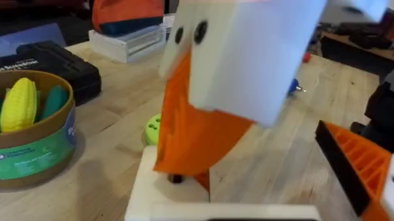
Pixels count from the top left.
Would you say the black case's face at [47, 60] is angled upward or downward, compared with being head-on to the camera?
up
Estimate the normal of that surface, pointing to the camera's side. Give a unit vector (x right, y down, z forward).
x=0.11, y=-0.80, z=-0.58
